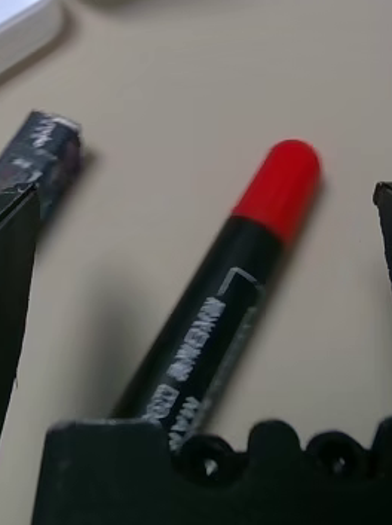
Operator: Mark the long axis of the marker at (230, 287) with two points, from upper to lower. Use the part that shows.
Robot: (305, 143) and (150, 439)
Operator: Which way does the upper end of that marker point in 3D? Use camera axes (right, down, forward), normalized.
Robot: x=0.46, y=-0.80, z=0.38
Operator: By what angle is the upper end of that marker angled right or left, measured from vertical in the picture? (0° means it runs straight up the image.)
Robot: right by 28°
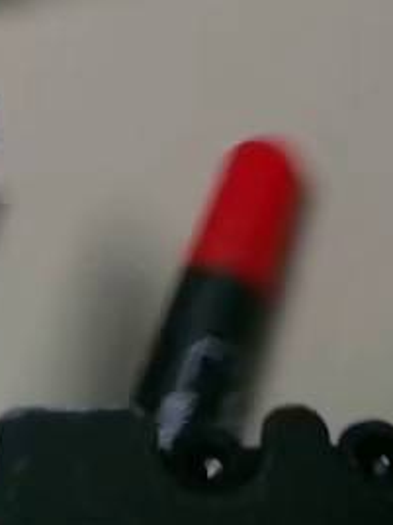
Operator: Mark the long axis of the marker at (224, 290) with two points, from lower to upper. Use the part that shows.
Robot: (158, 447) and (285, 145)
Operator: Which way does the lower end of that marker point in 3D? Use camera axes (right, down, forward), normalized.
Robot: x=-0.39, y=0.83, z=-0.40
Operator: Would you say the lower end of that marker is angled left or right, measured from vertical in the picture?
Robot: left
